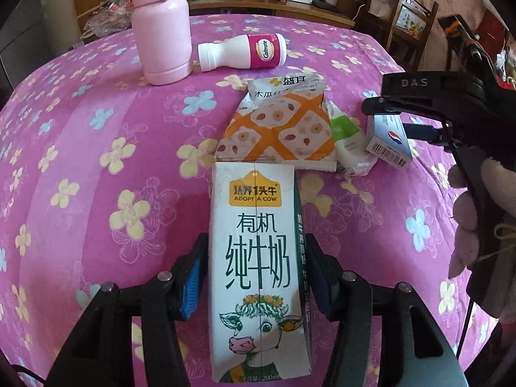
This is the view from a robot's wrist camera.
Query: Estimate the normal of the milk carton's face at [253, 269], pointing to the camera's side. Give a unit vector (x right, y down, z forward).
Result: (0.08, -0.43, -0.90)
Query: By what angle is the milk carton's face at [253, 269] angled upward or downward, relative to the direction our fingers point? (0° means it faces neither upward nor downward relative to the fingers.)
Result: Up by 43°
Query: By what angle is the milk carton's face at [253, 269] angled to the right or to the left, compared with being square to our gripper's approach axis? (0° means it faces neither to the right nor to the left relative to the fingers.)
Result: Right by 4°
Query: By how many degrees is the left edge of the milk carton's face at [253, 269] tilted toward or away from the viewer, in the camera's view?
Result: Toward by 3°
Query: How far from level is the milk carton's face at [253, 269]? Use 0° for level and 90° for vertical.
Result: 2°
